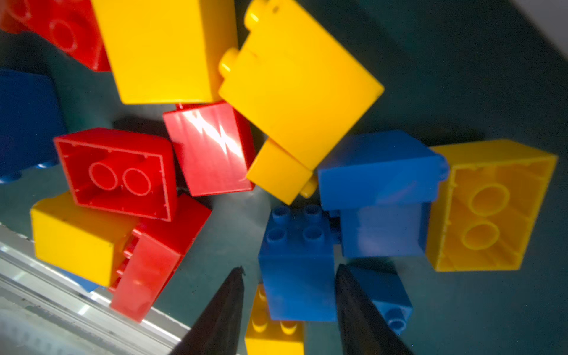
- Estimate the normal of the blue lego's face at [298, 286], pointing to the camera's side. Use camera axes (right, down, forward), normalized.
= [-0.09, 0.39, -0.92]
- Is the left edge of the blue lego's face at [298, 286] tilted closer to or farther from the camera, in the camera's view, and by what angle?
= 3° farther from the camera.
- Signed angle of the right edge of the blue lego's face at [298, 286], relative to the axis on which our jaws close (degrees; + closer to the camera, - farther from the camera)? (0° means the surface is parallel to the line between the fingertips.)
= 5
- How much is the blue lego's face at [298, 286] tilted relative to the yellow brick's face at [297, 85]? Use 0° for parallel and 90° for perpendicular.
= 2°.
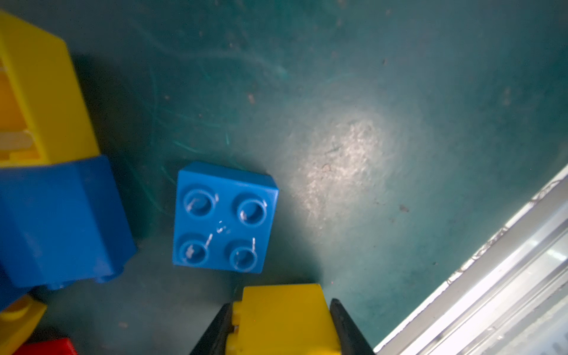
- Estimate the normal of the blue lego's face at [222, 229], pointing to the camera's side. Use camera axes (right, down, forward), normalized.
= [0.15, 0.19, -0.97]
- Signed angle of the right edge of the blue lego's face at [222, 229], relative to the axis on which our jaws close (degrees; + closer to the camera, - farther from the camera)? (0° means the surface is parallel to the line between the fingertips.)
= -7
